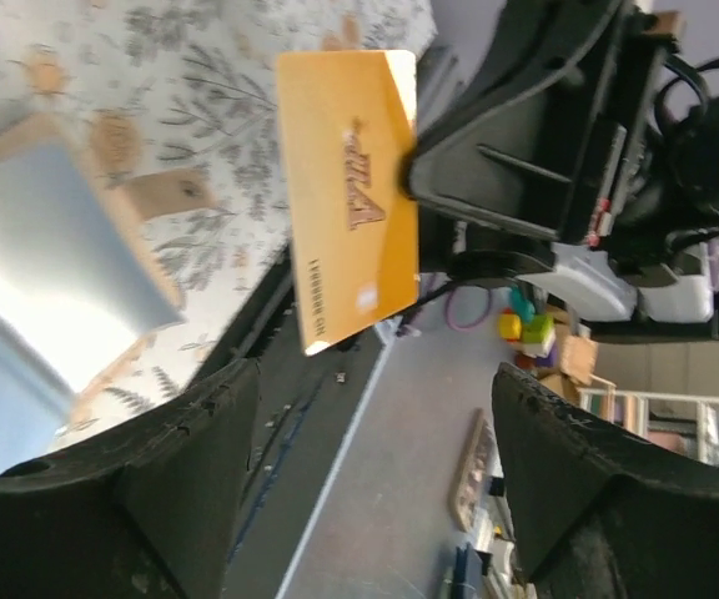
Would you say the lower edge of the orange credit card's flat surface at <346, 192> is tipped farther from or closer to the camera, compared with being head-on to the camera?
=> Farther
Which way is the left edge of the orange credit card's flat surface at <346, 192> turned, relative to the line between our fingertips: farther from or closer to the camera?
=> Closer
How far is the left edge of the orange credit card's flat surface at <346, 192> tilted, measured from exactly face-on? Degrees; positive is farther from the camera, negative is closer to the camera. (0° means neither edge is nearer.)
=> -44
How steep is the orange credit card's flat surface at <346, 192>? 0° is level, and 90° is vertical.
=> 21 degrees
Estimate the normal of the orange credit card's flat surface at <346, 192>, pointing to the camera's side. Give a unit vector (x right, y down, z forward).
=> [0.71, 0.24, -0.67]
